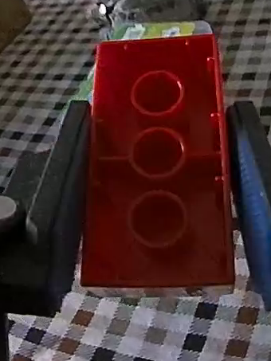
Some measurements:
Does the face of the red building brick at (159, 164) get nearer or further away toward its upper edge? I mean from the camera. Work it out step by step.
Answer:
Normal (right, down, forward): x=-0.12, y=-0.25, z=-0.96
Result: Further away.
